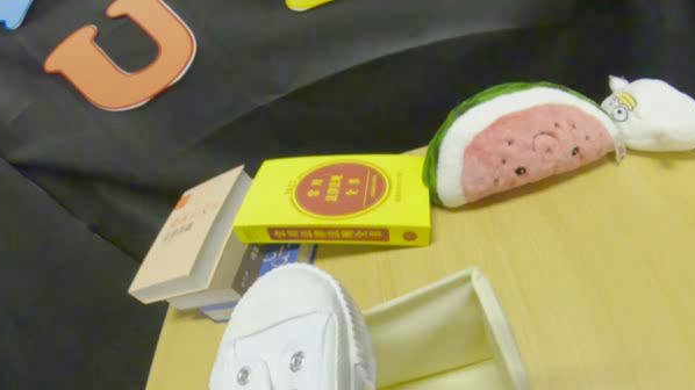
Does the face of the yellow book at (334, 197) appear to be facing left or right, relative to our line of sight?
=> Left
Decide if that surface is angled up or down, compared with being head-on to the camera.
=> Up
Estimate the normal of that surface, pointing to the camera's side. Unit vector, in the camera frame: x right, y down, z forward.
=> (-0.13, -0.74, -0.66)
